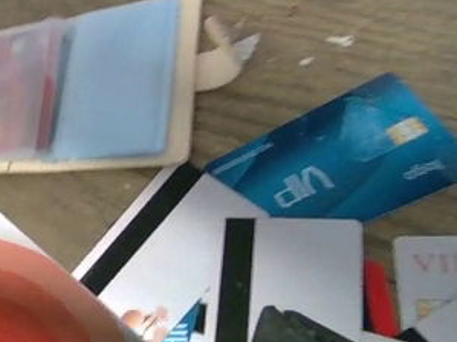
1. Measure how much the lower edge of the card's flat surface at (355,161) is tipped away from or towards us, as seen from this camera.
towards us by 25 deg
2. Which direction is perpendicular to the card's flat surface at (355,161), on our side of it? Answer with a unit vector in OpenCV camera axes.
(-0.27, -0.41, -0.87)
